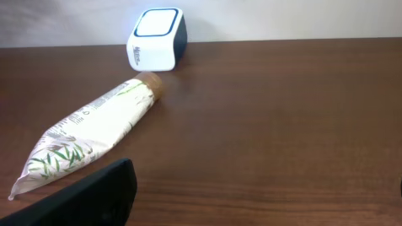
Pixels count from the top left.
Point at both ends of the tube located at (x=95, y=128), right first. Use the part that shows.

(x=159, y=77) and (x=6, y=197)

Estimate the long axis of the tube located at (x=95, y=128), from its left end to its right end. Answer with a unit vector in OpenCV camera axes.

x=0.51, y=-0.60, z=0.62

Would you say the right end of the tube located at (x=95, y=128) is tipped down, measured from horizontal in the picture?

No.

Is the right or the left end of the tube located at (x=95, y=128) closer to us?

Left.

